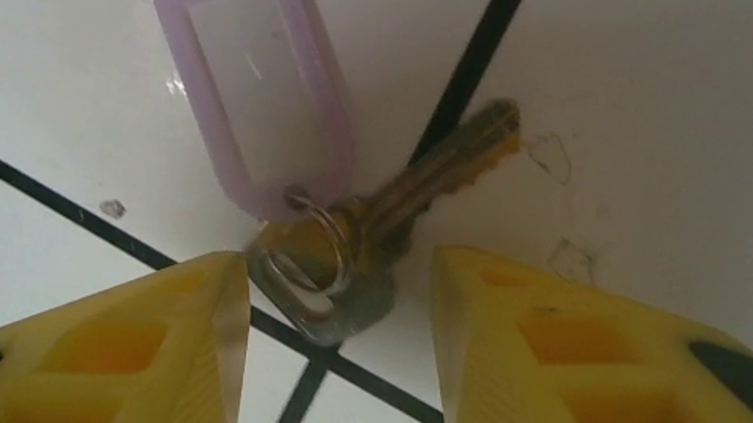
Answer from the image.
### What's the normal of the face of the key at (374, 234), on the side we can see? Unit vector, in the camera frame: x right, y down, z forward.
(-0.14, 0.46, -0.88)

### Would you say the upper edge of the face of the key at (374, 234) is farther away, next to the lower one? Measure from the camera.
Nope

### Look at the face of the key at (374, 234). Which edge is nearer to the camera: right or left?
Right

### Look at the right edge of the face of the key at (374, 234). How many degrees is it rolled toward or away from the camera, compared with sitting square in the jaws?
12 degrees toward

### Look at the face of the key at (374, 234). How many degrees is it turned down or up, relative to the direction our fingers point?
14 degrees up

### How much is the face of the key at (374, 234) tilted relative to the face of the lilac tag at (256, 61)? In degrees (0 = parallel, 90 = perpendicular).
3 degrees

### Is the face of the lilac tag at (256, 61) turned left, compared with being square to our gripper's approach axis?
Yep

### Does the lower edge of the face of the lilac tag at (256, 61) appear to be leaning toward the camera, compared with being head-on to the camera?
Nope

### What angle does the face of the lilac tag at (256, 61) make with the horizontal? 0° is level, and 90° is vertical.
0 degrees

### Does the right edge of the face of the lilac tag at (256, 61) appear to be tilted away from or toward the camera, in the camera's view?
Toward

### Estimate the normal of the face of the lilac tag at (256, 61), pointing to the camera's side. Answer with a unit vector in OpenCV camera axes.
(-0.19, 0.43, -0.88)

